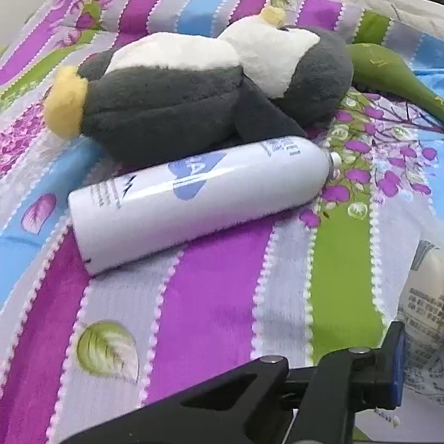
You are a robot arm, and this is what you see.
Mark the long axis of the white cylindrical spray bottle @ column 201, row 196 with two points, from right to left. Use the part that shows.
column 333, row 158 and column 76, row 242

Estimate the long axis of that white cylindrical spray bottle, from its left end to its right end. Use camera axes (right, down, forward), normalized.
[0.91, -0.30, 0.29]

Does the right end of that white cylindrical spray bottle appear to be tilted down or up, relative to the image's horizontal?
Up.

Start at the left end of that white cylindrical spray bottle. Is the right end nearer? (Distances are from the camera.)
No.

